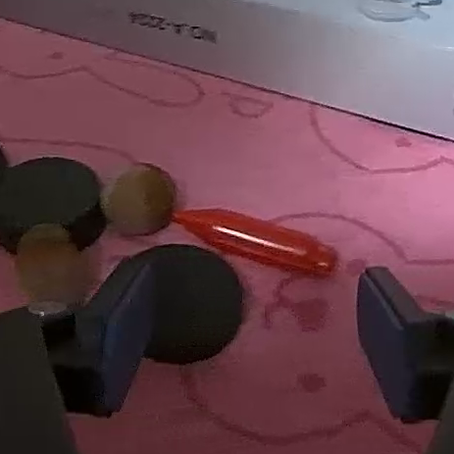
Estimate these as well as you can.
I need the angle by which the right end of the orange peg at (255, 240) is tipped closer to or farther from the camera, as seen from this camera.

13 deg closer

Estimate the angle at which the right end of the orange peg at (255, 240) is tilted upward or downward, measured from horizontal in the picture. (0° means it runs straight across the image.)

17 deg down

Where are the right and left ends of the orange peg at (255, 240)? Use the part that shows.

(336, 264) and (174, 215)

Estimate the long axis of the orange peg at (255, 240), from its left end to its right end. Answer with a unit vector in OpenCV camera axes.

(0.92, 0.28, -0.26)

